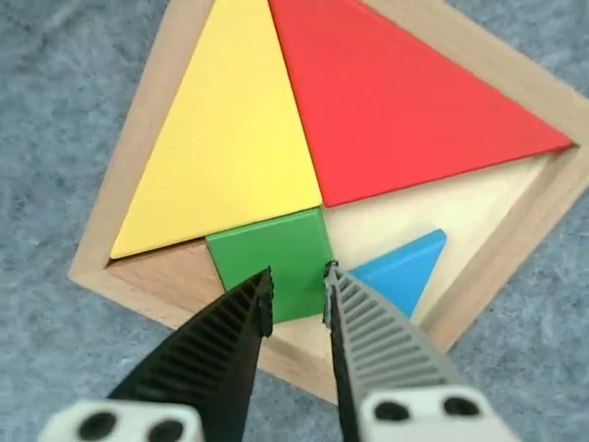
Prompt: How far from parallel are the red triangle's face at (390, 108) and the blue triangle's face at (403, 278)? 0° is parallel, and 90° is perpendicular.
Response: 6°

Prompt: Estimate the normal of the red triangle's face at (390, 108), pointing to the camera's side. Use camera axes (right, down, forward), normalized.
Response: (-0.04, 0.33, -0.94)

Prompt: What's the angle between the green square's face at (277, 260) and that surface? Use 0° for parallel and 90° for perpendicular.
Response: 2°

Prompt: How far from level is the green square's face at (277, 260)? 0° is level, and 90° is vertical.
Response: 1°

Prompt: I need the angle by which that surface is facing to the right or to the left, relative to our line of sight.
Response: 4° left

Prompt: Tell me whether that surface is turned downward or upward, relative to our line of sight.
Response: down

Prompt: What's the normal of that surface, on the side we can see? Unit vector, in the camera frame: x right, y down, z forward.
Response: (-0.03, 0.35, -0.94)

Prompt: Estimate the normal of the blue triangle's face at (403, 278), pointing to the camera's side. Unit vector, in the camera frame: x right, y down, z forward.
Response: (-0.02, 0.42, -0.91)

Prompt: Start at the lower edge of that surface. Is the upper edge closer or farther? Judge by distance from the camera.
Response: closer

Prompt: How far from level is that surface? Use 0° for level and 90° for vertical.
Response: 5°

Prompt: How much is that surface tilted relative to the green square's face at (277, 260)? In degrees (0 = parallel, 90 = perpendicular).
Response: 4°

